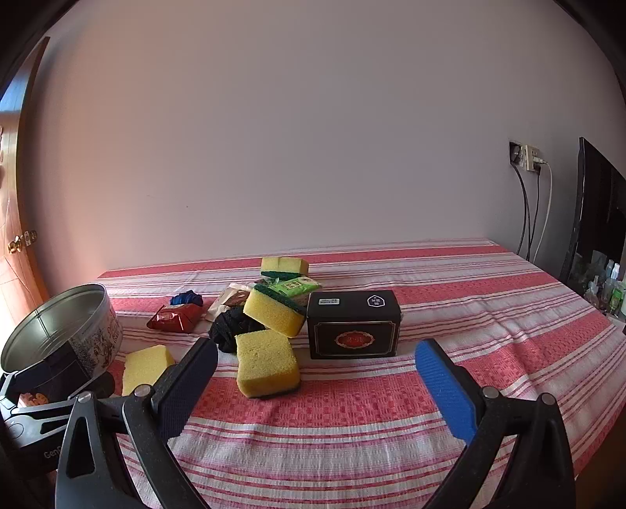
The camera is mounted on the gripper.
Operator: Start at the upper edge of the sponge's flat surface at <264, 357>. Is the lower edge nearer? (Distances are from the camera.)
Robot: Yes.
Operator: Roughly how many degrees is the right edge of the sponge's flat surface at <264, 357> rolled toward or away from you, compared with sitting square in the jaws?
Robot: 5 degrees toward.
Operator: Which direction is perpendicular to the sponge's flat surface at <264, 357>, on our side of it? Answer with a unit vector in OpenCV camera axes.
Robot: [-0.09, -0.93, -0.35]
